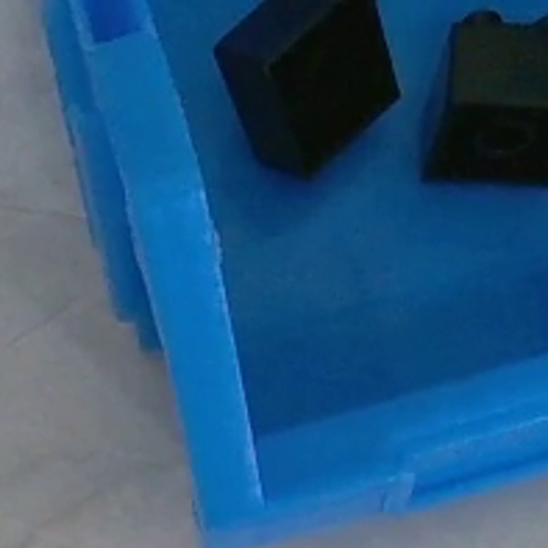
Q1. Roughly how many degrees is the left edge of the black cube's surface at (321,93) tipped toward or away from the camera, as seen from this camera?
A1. 40° toward the camera

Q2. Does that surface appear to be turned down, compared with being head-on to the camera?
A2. yes

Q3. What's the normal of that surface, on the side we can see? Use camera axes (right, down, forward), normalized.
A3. x=0.61, y=0.29, z=-0.74

